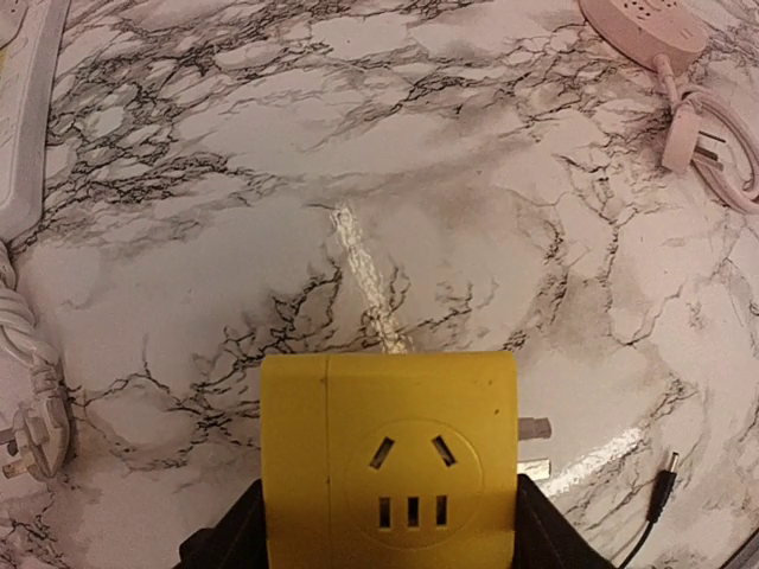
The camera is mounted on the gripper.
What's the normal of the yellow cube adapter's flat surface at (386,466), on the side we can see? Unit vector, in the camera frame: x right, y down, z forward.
x=0.00, y=-0.20, z=-0.98

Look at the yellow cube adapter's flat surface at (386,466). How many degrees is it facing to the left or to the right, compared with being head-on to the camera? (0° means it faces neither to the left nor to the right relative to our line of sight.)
1 degree right

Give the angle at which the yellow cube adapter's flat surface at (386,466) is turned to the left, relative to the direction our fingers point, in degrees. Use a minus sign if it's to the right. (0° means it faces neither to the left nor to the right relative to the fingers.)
-2

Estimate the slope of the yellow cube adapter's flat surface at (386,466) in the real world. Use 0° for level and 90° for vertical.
4 degrees

